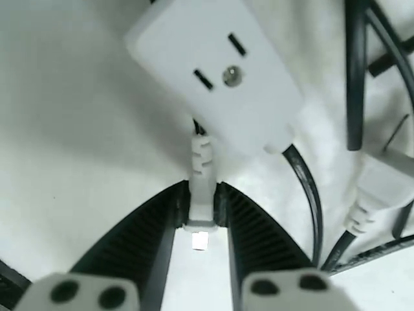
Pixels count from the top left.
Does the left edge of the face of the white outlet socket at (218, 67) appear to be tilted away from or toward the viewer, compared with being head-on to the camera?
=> toward the viewer
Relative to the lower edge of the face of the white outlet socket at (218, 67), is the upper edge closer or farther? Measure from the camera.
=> closer
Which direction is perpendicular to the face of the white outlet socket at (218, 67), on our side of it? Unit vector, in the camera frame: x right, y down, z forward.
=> x=0.28, y=0.46, z=-0.84
